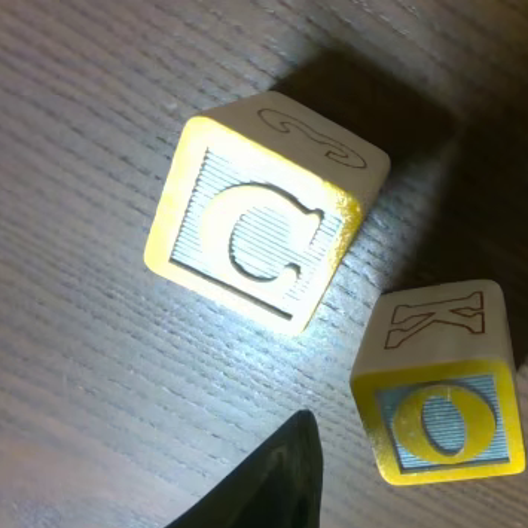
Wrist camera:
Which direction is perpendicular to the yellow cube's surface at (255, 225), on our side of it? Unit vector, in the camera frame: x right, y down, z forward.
x=-0.34, y=0.43, z=-0.84

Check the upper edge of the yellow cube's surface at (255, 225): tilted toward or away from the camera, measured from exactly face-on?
Toward.

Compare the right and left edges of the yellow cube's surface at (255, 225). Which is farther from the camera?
Left.

